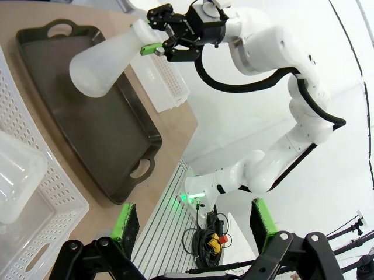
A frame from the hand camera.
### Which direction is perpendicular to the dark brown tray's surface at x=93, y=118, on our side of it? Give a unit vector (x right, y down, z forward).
(0.86, -0.35, -0.37)

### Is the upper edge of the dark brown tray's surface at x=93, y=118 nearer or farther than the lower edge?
farther

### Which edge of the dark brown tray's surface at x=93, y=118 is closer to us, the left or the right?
the left edge

